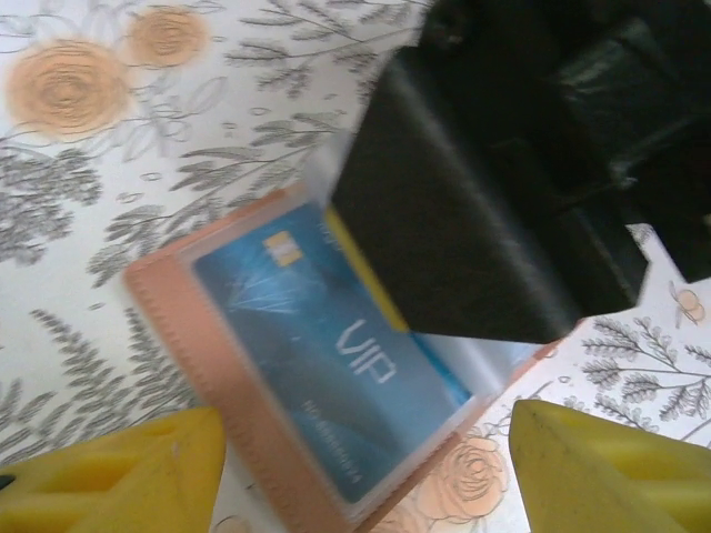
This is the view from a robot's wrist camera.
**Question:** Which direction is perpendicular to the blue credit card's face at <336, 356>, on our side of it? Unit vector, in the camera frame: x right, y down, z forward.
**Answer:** x=0.16, y=-0.26, z=-0.95

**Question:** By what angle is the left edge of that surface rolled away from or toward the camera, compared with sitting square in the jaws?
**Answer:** 11 degrees toward

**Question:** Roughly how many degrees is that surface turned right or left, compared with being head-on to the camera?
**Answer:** 7 degrees right

